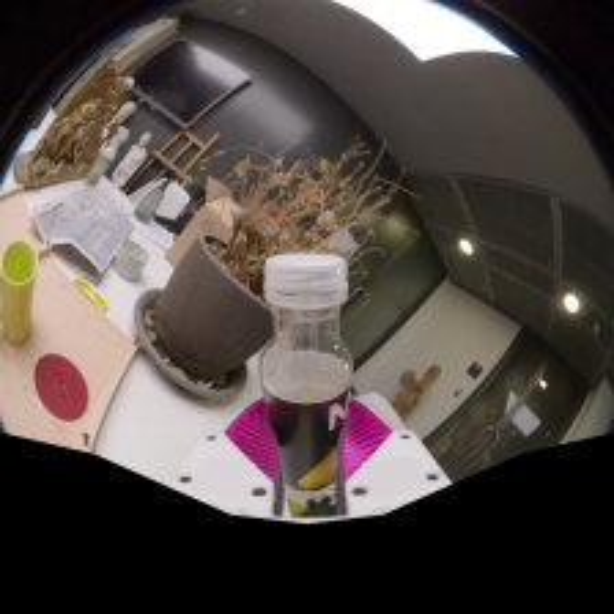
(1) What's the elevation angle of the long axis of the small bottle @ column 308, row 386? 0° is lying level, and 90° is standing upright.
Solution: 44 degrees
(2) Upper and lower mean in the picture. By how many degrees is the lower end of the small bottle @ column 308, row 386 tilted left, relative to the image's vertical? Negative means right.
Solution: 0
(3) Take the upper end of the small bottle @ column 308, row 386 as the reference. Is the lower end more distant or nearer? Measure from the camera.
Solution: more distant
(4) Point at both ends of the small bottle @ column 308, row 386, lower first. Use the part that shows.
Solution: column 308, row 514 and column 307, row 253
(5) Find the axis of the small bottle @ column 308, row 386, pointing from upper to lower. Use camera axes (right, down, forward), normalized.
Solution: [0.00, 0.98, 0.22]
